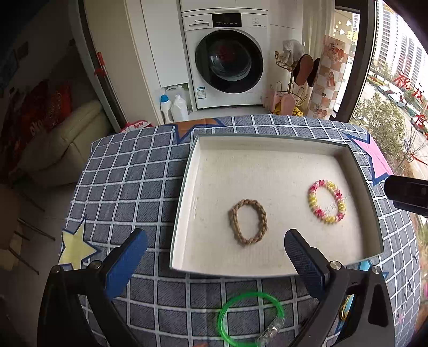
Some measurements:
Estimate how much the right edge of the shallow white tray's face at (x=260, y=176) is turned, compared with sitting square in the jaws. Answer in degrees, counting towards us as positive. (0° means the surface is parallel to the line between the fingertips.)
6

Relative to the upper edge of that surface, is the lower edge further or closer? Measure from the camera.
Closer

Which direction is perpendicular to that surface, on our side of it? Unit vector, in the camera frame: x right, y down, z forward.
(-0.09, -0.60, -0.79)

